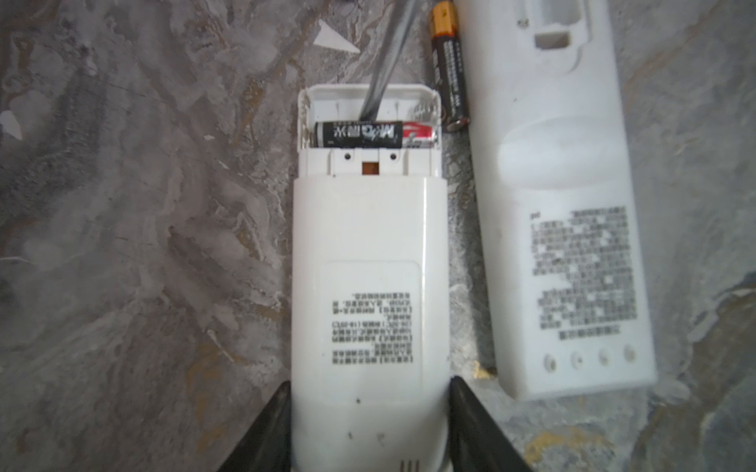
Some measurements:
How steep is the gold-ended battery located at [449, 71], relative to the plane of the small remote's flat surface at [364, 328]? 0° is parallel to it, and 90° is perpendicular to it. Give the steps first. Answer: Ends: lower [456, 130]; upper [441, 1]
Axis, upper to lower (right, down, forward): [0.10, 0.99, -0.08]
Other normal: [0.06, -0.08, -0.99]
Result: 0°
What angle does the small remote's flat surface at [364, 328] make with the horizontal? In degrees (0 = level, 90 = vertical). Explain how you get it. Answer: Normal (right, down, forward): [0.06, -0.08, -0.99]
Up: [0.03, -0.08, -1.00]
Result: 2°
